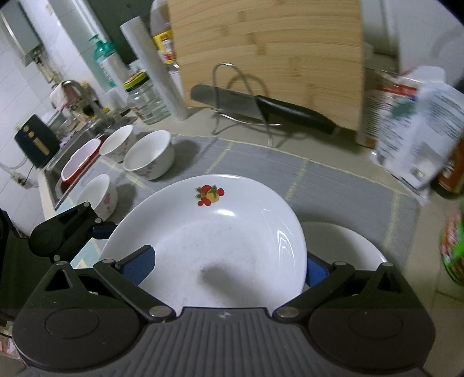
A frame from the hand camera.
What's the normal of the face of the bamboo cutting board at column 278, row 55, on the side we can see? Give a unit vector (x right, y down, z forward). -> (-0.62, 0.49, -0.61)
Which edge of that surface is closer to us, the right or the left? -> right
